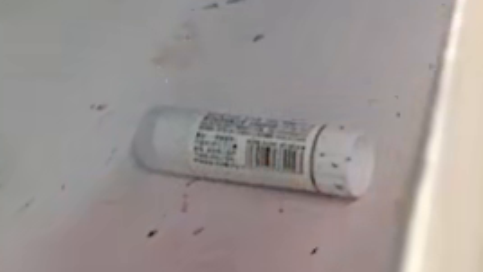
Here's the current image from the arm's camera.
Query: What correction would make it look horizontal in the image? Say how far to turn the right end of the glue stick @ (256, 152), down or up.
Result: turn it 8 degrees up
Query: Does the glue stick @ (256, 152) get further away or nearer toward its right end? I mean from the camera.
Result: nearer
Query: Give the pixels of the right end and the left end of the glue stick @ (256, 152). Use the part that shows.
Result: (376, 169) and (134, 135)
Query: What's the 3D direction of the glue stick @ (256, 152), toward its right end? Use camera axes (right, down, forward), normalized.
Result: [0.86, 0.12, -0.50]
